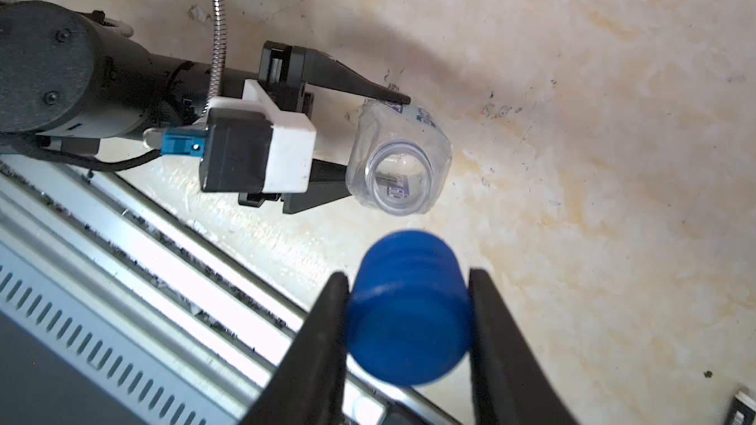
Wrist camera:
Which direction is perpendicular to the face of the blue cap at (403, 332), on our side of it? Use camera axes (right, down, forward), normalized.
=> [-0.10, 0.54, -0.84]
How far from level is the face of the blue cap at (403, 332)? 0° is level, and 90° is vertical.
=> 26 degrees
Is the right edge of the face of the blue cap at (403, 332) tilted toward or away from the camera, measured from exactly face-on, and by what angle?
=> toward by 3 degrees
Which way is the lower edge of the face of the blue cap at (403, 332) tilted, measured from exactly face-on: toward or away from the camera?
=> away
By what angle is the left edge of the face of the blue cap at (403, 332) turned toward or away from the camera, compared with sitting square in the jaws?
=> away by 1 degree
